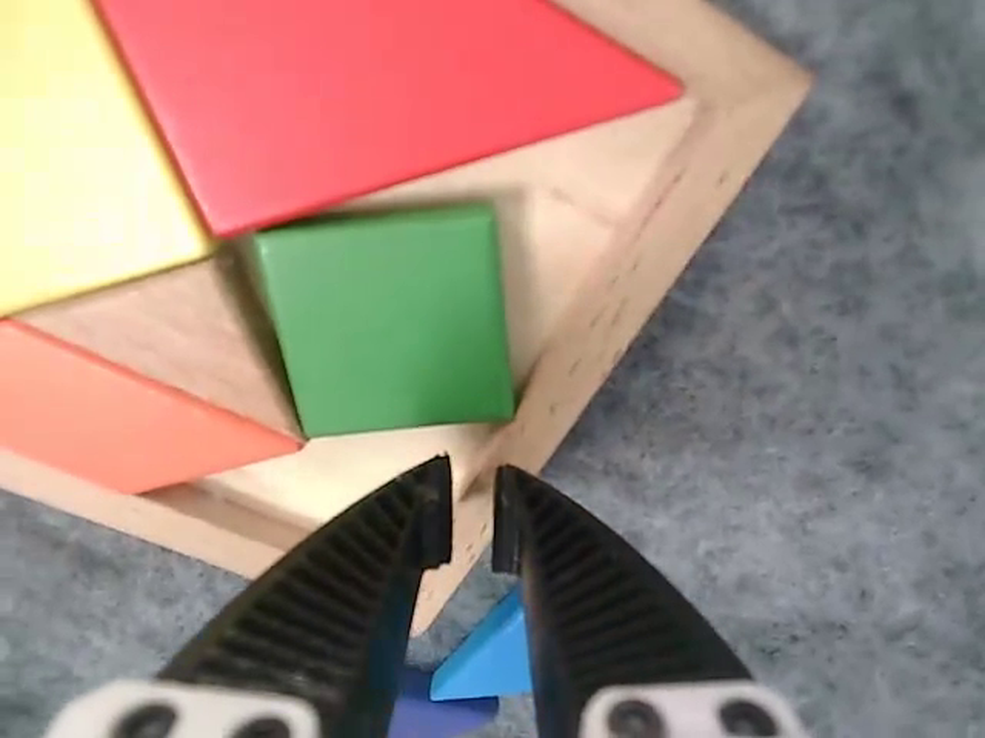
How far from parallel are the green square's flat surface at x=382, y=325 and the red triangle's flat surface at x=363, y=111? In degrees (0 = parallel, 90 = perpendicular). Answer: 3°
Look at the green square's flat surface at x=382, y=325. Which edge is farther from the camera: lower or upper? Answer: The lower edge
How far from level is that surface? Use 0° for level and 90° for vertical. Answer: 1°
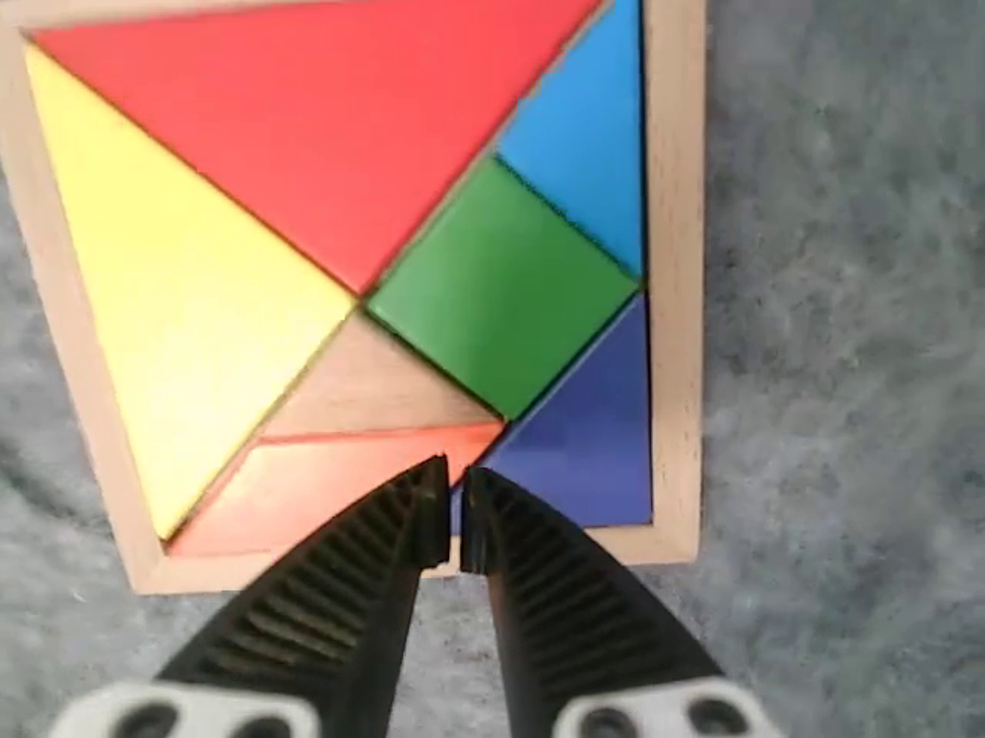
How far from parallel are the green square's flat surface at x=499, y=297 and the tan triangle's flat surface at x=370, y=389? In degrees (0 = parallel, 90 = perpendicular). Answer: 2°
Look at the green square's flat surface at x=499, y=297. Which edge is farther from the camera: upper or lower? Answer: The lower edge
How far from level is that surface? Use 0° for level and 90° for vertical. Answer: 0°
